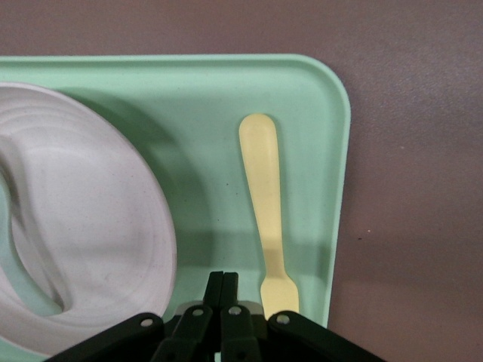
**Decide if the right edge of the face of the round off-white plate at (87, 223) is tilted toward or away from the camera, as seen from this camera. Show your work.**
Normal (right, down, forward): [-0.16, 0.25, -0.95]
Result: toward

